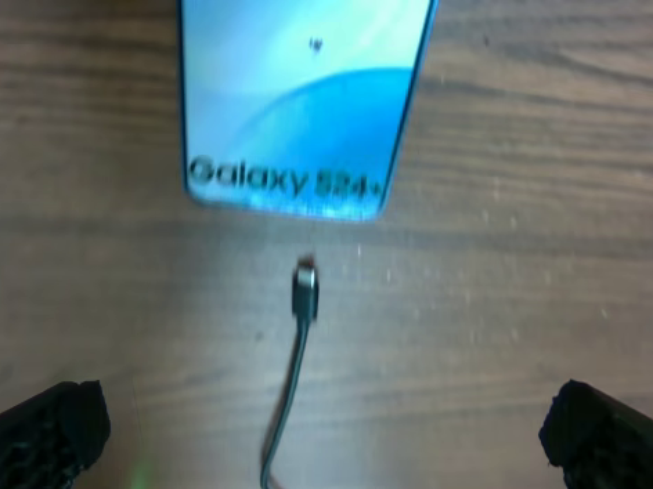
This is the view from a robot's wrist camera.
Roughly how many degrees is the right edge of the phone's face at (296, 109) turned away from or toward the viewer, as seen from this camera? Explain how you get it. Normal (right, down, forward): (0.05, 0.56, -0.83)
Result: 0 degrees
